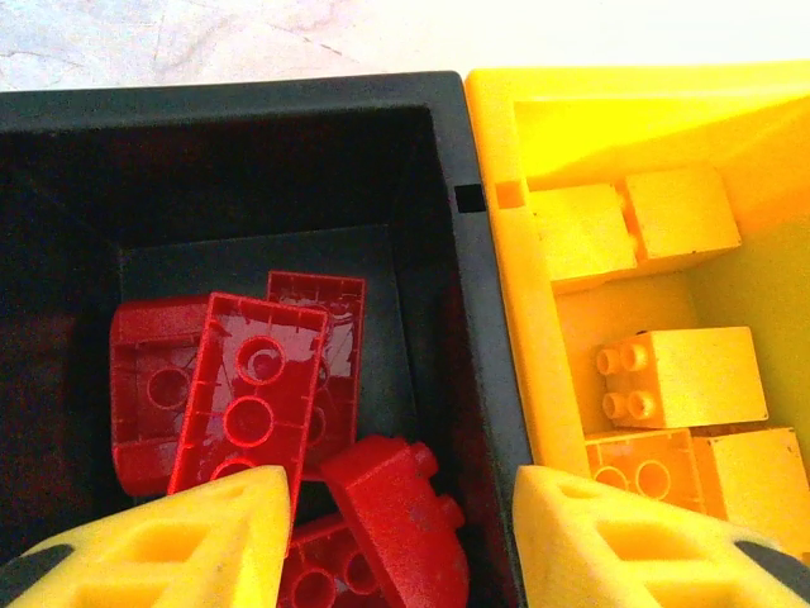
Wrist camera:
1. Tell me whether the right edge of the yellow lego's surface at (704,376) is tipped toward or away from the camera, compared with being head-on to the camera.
Away
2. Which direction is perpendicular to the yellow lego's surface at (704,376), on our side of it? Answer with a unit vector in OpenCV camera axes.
x=0.16, y=-0.22, z=-0.96
